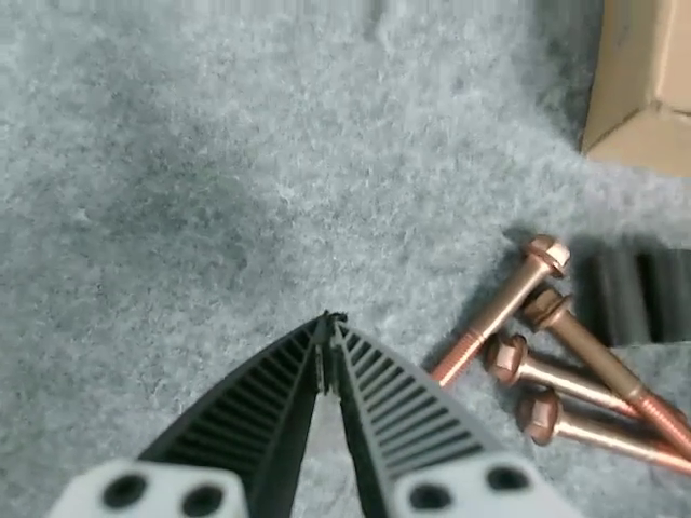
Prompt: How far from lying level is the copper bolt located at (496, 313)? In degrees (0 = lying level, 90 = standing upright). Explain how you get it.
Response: Ends: upper (559, 242); lower (436, 381)
Axis, lower to upper (right, down, forward): [0.66, -0.75, -0.01]
Up: [-0.04, -0.15, -0.99]
Result: 5 deg.

